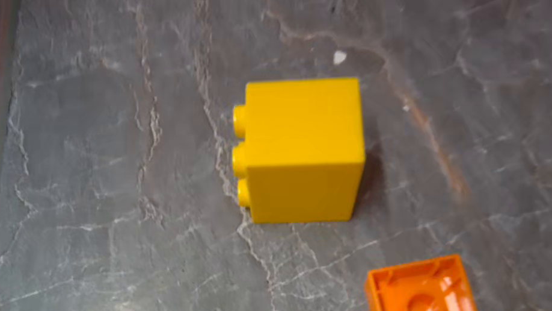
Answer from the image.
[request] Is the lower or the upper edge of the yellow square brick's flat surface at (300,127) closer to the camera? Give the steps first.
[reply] Normal (right, down, forward): (-0.03, -0.63, -0.77)
Result: the lower edge
